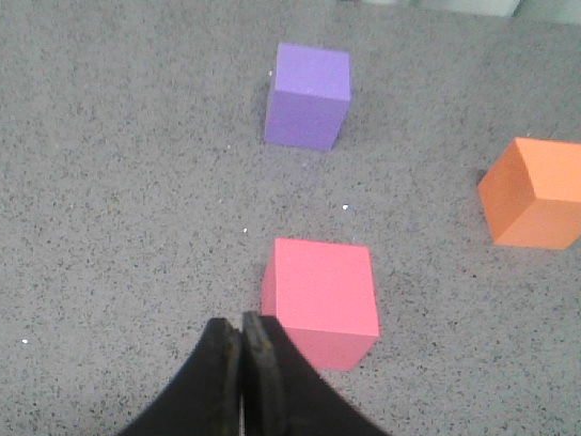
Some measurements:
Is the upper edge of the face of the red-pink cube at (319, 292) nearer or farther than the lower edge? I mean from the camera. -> Farther.
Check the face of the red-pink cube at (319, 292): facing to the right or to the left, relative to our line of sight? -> To the right.
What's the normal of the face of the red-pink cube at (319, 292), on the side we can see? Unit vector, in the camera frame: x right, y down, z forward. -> [0.18, -0.58, -0.79]
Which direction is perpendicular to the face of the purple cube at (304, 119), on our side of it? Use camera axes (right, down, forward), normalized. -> [-0.03, 0.81, -0.59]
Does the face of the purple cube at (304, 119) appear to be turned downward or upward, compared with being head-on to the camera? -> Downward.
